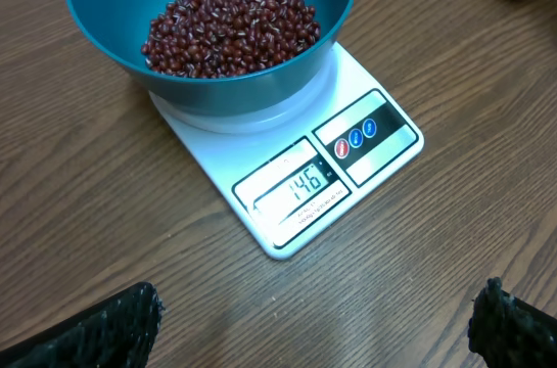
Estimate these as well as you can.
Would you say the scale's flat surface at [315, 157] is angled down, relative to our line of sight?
No.
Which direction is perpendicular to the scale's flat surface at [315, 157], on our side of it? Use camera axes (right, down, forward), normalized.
x=0.00, y=-0.28, z=-0.96
